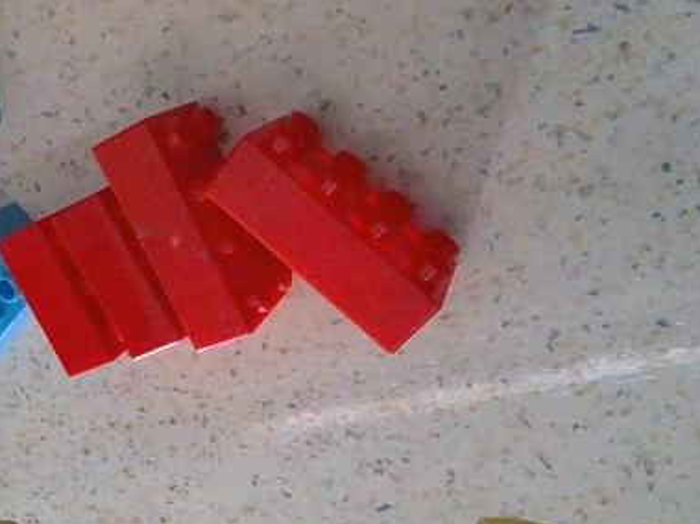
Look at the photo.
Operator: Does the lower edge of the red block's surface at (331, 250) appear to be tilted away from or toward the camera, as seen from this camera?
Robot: Away
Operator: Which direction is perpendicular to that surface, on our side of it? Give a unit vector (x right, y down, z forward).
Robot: (-0.22, 0.31, -0.93)
